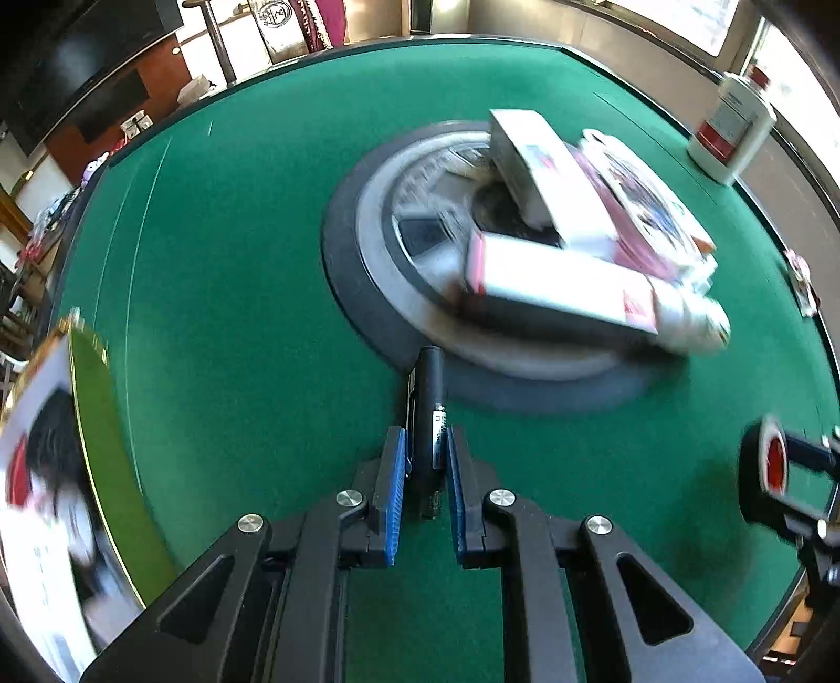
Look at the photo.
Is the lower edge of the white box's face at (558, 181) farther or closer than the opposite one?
closer

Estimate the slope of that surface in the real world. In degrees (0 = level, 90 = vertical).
4 deg

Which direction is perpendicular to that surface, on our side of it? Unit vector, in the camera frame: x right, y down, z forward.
x=-0.06, y=-0.35, z=-0.94

